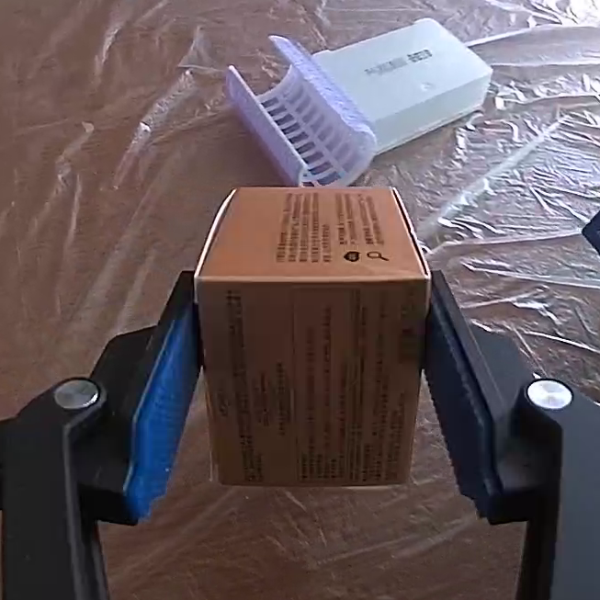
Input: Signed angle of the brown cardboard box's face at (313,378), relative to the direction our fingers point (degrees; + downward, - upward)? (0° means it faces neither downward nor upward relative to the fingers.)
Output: 1
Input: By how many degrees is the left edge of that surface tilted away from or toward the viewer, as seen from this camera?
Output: 2° toward the viewer.
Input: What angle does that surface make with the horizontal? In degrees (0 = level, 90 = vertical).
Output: 57°.
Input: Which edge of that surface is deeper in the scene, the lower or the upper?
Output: The lower edge.
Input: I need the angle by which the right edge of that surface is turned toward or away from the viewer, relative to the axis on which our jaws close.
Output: 0°.
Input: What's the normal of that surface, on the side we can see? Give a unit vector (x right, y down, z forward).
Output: (0.00, 0.51, -0.86)
